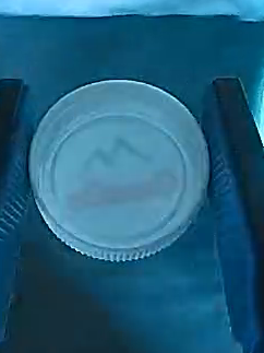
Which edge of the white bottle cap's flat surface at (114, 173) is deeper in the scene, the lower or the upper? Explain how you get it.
Normal (right, down, forward): (-0.02, -0.15, -0.99)
Result: upper
